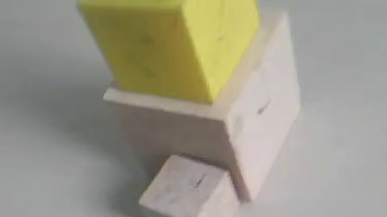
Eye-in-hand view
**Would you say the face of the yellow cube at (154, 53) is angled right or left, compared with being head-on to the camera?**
Left

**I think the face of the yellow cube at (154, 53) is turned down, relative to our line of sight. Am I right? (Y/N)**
Y

